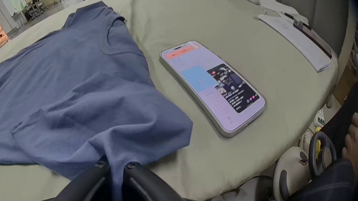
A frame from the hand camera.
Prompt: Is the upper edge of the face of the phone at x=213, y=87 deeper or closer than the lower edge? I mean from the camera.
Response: deeper

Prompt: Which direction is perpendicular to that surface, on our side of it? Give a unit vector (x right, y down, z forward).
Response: [0.01, -0.61, -0.79]

